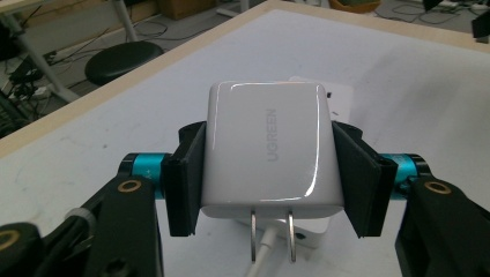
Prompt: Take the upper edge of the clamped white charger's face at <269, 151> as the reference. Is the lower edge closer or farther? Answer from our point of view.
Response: closer

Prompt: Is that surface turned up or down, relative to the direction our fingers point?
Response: up

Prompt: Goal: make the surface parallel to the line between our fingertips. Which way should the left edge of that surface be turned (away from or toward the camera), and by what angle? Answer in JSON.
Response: {"turn": "toward", "degrees": 1}

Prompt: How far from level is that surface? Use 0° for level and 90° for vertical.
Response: 20°

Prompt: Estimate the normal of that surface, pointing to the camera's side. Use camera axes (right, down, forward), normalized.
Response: x=-0.02, y=-0.44, z=-0.90

